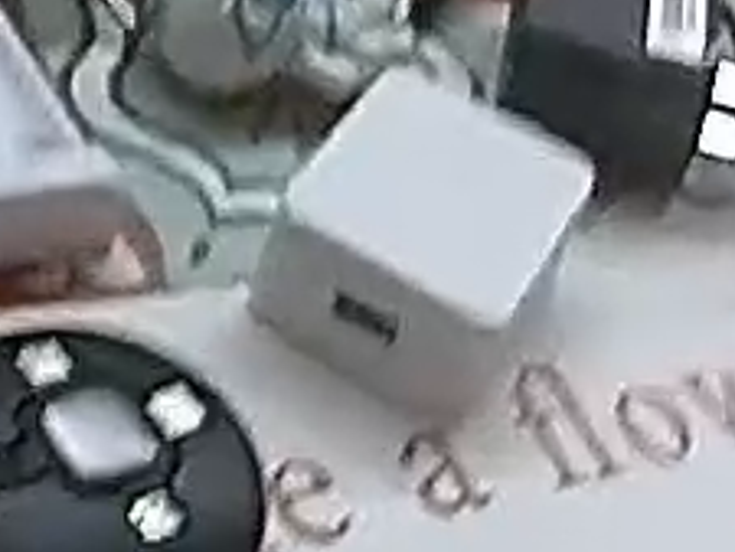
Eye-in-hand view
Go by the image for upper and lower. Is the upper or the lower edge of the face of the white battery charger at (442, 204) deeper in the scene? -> Upper.
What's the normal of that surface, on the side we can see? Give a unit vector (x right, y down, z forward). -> x=0.29, y=-0.72, z=-0.63
